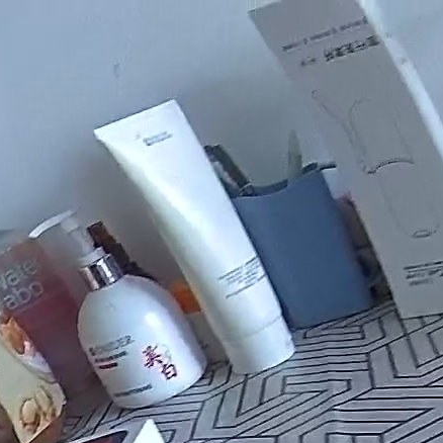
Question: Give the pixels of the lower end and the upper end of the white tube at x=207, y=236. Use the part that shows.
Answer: x=270, y=367 and x=134, y=112

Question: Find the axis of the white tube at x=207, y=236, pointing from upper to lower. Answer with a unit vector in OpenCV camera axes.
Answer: (0.42, 0.91, 0.05)

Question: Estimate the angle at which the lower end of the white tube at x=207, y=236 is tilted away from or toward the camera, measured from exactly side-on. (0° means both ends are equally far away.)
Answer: 4° away from the camera.

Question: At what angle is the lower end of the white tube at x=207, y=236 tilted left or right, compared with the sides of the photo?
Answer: 28° right.

